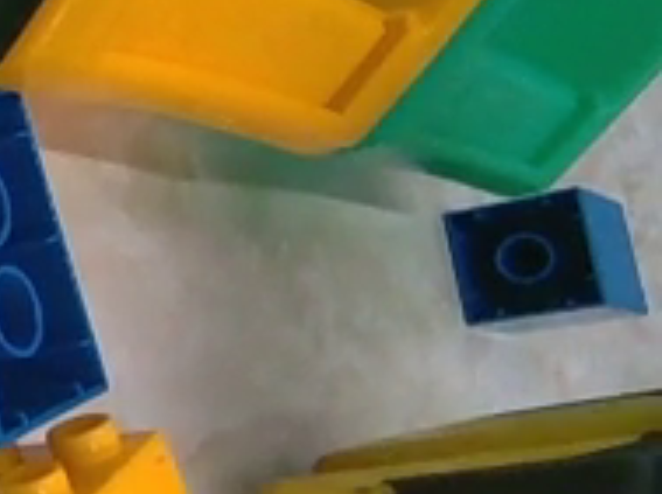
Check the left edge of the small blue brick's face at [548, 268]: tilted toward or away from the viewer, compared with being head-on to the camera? Away
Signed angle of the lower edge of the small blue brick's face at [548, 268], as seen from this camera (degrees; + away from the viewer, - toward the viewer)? -1
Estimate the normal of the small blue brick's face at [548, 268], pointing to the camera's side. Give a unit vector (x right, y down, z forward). x=-0.44, y=-0.03, z=-0.90
